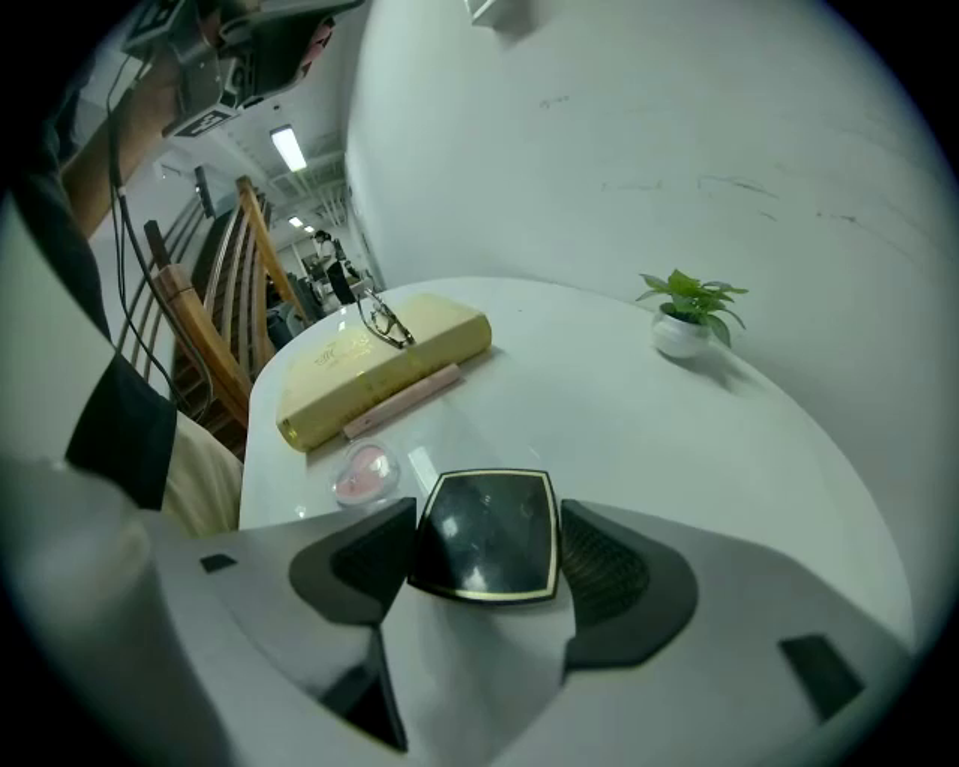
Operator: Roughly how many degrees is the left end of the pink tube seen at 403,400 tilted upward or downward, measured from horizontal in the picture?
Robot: Downward by 29°.
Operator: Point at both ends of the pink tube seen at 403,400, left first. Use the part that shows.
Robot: 344,434 and 460,369
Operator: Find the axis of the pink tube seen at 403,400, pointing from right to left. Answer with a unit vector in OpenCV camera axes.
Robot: [-0.82, 0.47, -0.33]
